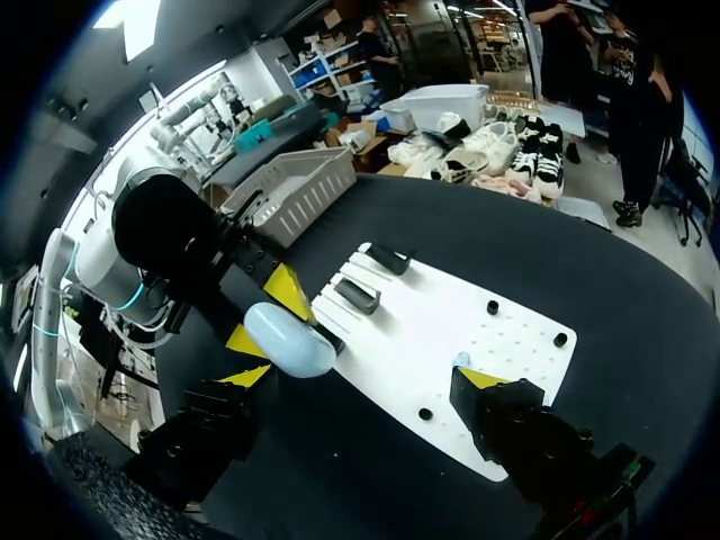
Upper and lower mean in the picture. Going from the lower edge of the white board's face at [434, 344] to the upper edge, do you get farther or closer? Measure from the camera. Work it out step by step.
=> Normal (right, down, forward): (-0.38, -0.59, -0.71)
Result: farther
